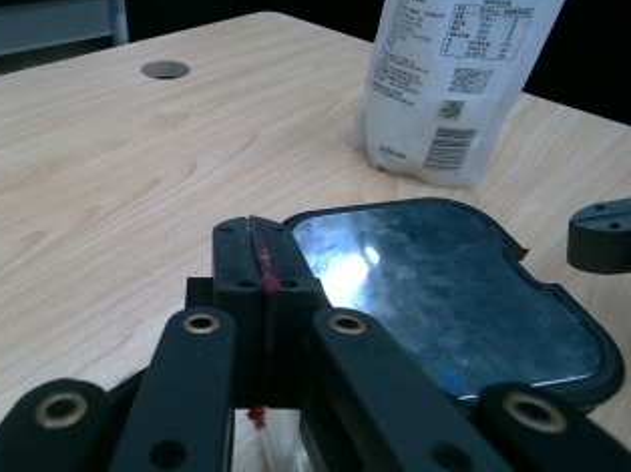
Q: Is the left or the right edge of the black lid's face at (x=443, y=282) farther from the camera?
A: right
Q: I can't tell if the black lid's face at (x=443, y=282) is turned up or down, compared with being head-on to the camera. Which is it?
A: up
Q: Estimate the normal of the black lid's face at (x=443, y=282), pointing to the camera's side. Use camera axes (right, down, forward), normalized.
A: [0.17, -0.72, -0.67]
